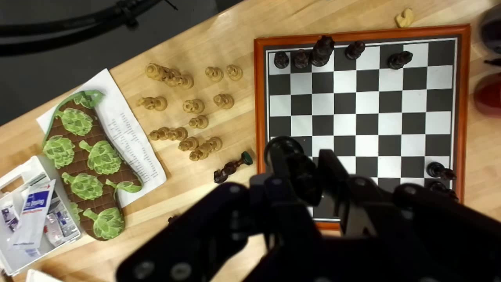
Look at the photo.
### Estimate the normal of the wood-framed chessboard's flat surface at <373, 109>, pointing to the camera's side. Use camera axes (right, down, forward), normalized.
x=-0.16, y=0.09, z=-0.98

